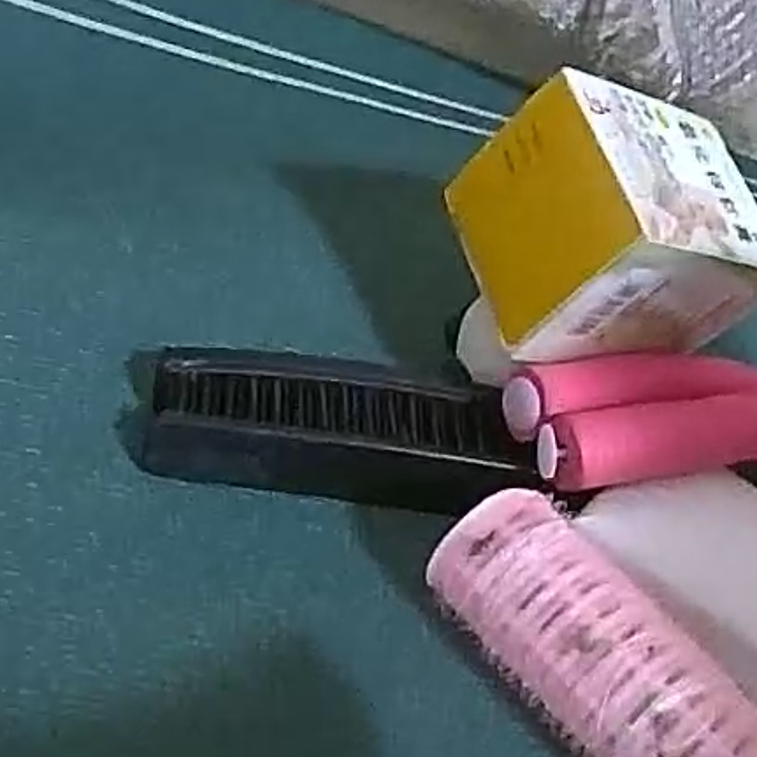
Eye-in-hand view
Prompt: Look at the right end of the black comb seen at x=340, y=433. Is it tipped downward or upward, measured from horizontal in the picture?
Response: down

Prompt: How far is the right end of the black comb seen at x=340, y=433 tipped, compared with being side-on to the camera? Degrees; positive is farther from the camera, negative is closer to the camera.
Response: 3

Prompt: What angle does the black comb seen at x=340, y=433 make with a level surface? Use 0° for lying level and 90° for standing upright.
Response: 3°

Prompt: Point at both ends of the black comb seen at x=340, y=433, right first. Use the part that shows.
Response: x=539, y=462 and x=140, y=405

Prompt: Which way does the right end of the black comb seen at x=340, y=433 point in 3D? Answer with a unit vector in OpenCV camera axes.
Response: (0.99, 0.15, 0.08)

